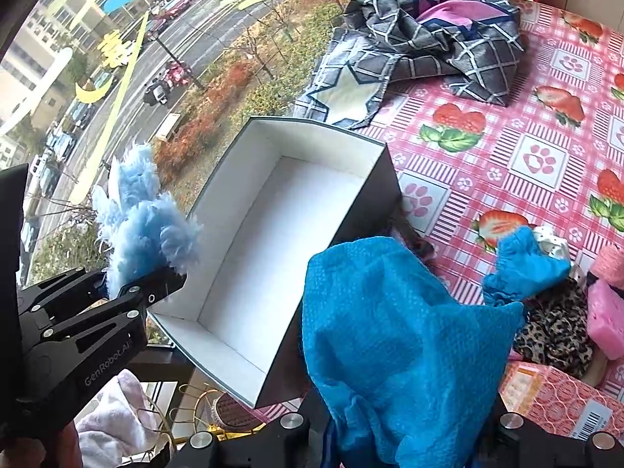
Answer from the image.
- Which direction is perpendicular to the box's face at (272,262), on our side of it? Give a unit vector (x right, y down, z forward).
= [-0.41, -0.34, -0.84]
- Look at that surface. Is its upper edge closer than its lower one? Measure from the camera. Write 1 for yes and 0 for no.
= 0
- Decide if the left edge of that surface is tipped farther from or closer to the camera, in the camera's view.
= farther
